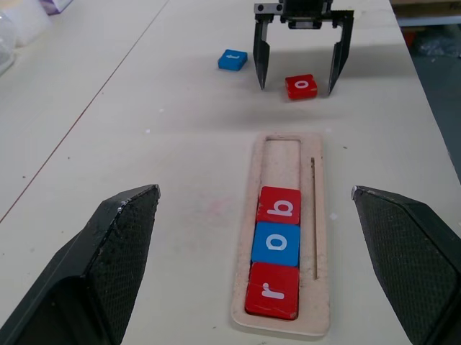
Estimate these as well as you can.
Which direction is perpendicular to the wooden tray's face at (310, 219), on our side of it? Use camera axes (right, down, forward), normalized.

x=-0.08, y=-0.66, z=-0.75

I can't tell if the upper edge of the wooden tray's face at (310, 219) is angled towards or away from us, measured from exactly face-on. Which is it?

Away from us.

